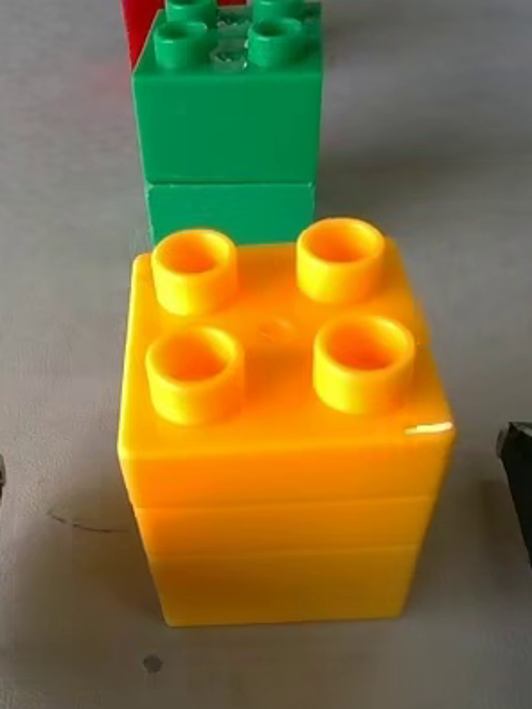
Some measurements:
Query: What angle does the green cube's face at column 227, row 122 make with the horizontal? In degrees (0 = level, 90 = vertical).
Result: 82°
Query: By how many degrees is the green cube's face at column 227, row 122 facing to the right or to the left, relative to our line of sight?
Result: 1° right
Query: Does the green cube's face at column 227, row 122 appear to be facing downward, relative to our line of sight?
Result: yep
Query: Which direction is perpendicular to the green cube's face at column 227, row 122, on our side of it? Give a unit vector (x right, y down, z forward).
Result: [0.05, 0.62, -0.78]
